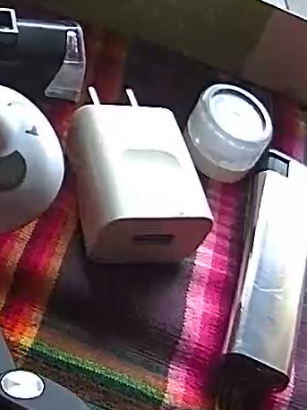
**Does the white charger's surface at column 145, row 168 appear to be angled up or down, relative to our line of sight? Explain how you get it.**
Normal (right, down, forward): (0.36, -0.60, -0.71)
Result: Up

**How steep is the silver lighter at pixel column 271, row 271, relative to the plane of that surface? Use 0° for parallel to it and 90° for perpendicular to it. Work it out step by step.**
Ends: upper column 280, row 149; lower column 250, row 390
Axis, lower to upper (right, down, forward): (0.20, -0.72, 0.66)
Other normal: (0.36, -0.60, -0.71)
Result: 2°

